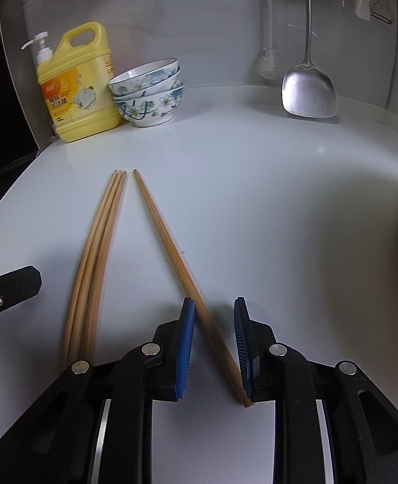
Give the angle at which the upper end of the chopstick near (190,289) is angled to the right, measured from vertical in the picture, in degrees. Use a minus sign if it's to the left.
-26
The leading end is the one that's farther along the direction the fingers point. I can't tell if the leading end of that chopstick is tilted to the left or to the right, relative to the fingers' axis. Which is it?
To the left
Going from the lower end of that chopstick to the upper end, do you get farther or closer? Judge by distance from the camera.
Farther
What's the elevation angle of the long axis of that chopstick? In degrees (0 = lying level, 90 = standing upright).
1°
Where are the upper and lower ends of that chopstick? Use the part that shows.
(135,169) and (251,405)
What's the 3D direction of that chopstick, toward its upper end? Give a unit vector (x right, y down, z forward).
(-0.40, -0.68, 0.62)
